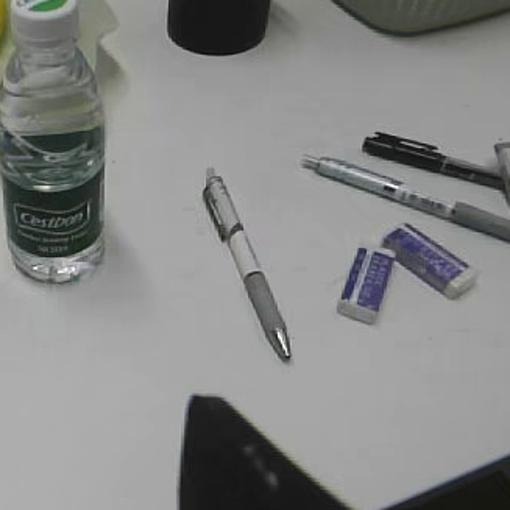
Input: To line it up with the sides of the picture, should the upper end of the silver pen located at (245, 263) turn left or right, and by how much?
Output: Turn it 24° right
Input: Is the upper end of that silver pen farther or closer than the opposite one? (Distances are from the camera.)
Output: Farther
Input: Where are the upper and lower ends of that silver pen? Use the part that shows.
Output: (205, 170) and (288, 359)
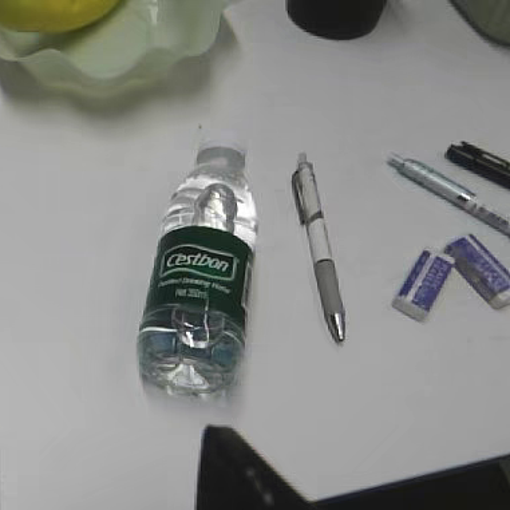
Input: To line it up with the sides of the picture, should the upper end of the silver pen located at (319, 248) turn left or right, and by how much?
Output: Turn it 14° right
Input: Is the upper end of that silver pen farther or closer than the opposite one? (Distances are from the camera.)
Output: Farther
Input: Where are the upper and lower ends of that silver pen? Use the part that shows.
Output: (296, 154) and (342, 342)
